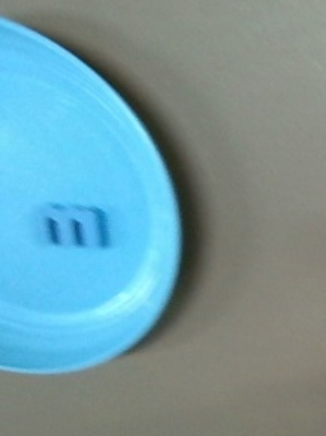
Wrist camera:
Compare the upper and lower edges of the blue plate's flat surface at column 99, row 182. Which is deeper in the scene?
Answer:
the lower edge
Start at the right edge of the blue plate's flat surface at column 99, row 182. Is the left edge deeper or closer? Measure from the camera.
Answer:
deeper
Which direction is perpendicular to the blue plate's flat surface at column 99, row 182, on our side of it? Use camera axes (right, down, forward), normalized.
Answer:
(-0.50, 0.19, -0.85)
